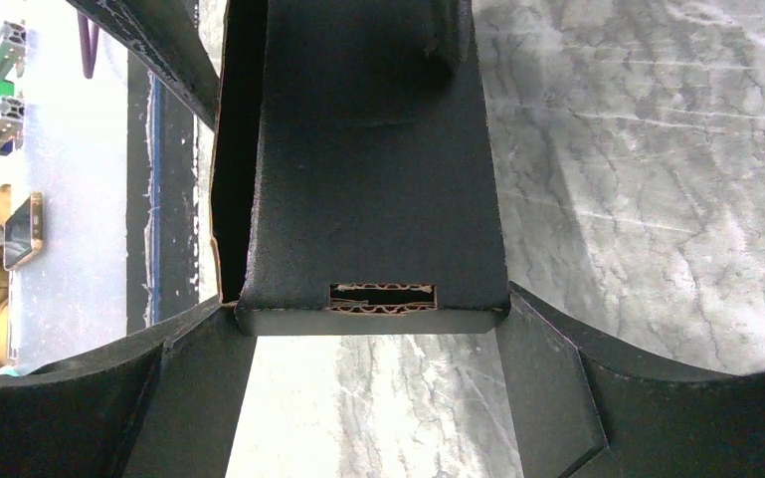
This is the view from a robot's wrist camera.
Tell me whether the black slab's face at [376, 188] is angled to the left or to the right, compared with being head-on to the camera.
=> To the right
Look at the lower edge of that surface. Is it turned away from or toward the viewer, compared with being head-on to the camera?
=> Toward the viewer
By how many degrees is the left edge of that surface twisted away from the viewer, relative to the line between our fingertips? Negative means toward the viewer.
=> -11
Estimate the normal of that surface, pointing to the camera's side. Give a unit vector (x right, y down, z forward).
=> (0.15, -0.33, -0.93)
